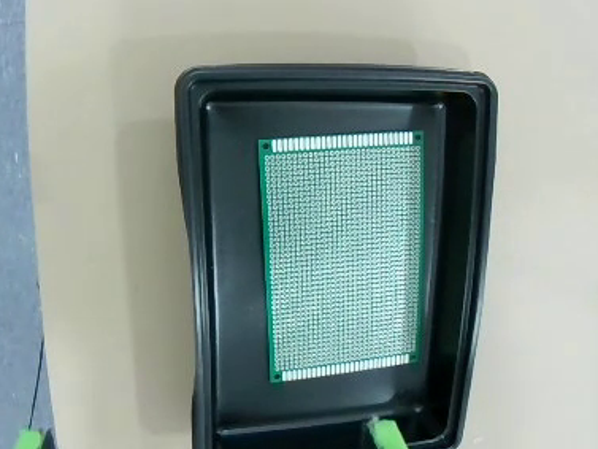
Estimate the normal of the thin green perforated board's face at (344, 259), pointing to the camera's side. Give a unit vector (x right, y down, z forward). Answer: (0.26, 0.22, -0.94)
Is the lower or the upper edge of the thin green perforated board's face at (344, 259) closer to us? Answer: the upper edge
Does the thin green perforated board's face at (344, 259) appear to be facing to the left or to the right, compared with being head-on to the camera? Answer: to the right
